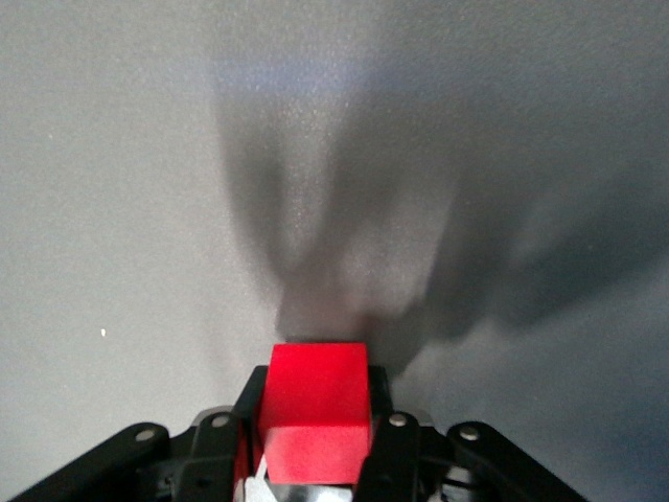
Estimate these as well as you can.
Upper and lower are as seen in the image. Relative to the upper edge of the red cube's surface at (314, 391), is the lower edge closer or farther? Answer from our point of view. Closer.
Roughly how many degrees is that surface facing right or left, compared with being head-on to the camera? 5 deg left.
